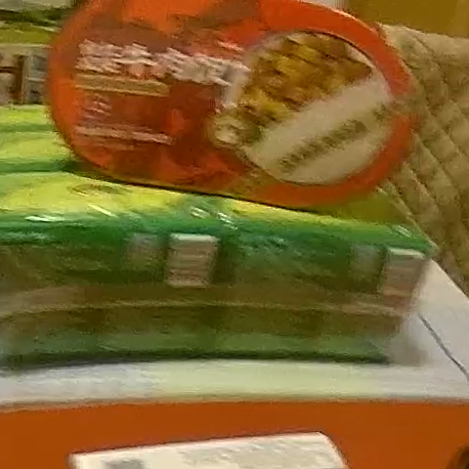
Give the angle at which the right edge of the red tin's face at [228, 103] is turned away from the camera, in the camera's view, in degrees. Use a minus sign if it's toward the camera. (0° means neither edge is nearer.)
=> 4
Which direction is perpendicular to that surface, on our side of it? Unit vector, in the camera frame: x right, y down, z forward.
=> x=0.07, y=0.16, z=-0.99
